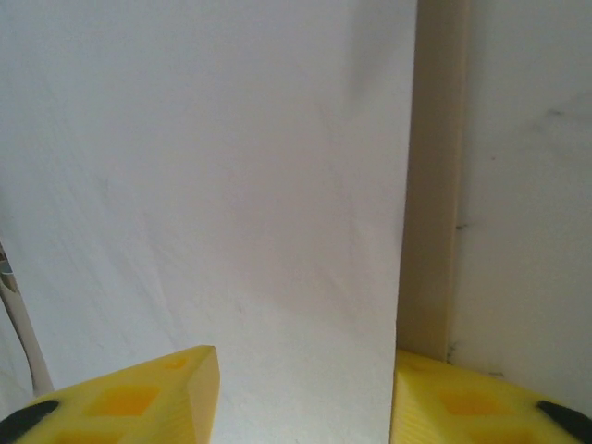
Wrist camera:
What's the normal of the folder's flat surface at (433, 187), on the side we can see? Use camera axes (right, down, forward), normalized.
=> x=-0.50, y=0.31, z=-0.81
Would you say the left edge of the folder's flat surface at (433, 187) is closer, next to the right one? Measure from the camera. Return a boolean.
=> false
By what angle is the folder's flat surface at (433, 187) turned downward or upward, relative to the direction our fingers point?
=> 3 degrees up
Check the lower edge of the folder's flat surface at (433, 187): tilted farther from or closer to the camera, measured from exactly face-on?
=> farther
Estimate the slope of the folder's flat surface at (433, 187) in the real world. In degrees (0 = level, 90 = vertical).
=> 1 degree
